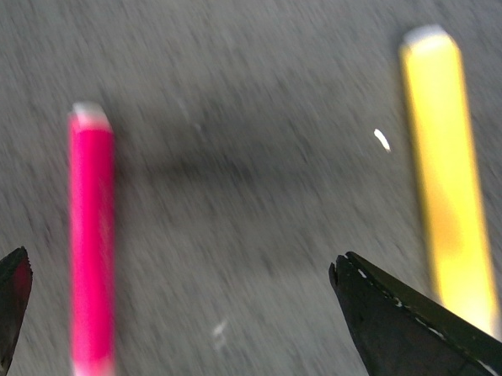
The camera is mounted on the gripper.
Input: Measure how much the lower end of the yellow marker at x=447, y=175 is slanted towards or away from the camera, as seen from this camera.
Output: Towards by 1°
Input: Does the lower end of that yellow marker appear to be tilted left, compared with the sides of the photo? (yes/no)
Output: No
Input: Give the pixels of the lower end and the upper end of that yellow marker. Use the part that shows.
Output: x=470, y=333 and x=425, y=26
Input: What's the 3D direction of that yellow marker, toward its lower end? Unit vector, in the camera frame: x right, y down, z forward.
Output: [0.10, 0.99, -0.03]
